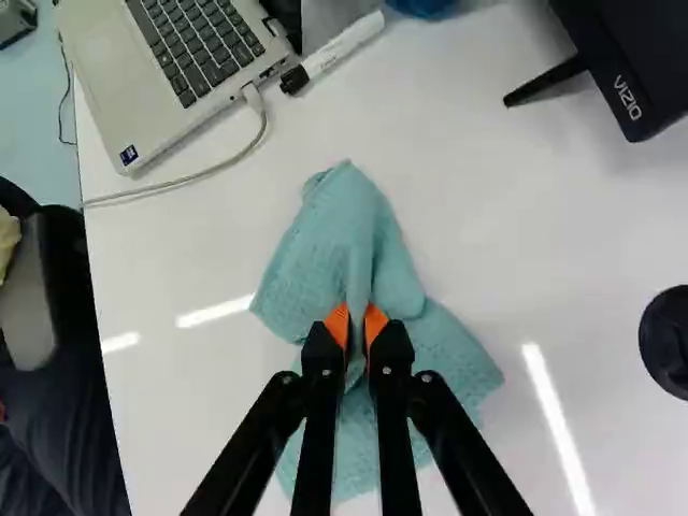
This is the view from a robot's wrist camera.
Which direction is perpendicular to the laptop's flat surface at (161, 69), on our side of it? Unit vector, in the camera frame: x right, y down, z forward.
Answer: (-0.16, -0.17, -0.97)
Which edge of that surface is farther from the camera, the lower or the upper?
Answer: upper
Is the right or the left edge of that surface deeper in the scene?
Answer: left
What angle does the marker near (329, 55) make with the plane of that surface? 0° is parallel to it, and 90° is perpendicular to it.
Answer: 1 degree
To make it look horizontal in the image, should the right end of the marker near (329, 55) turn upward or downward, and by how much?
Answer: turn it down by 36 degrees
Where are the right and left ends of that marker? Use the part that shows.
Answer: (383, 16) and (282, 90)
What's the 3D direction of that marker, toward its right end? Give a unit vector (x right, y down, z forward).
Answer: (0.81, -0.58, -0.05)
